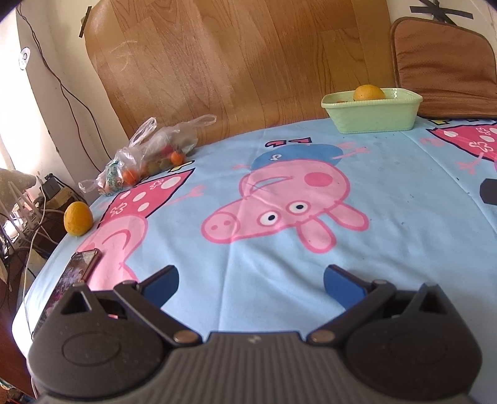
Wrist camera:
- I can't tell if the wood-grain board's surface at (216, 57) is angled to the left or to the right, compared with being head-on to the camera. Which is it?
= To the left
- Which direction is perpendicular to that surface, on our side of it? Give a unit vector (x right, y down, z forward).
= [-0.16, 0.63, -0.76]
